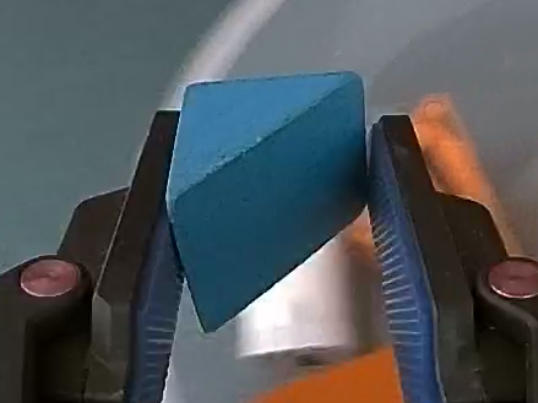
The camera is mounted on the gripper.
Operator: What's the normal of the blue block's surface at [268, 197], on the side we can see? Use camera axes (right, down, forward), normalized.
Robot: [0.64, 0.41, -0.65]
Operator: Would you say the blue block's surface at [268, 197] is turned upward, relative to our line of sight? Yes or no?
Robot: No
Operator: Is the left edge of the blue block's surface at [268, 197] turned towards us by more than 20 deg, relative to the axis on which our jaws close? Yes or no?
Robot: Yes
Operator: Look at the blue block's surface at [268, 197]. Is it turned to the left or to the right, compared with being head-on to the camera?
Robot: Right
